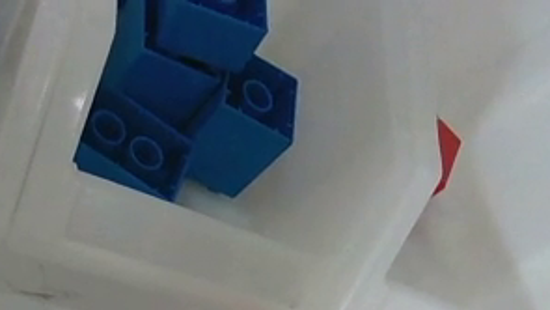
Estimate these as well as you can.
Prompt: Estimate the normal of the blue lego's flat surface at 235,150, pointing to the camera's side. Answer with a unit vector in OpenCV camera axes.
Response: x=-0.05, y=0.73, z=-0.69

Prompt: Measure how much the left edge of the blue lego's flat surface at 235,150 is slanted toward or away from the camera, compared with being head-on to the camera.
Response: 6 degrees away

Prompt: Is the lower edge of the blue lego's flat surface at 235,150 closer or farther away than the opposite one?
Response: farther away

